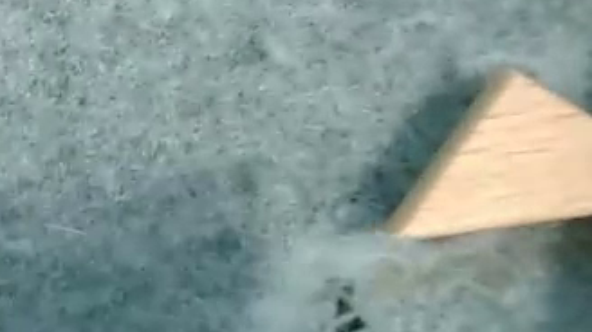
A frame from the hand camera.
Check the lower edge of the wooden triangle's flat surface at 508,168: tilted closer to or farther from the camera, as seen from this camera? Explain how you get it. Normal (right, down, forward): [0.11, -0.14, -0.98]
Result: closer
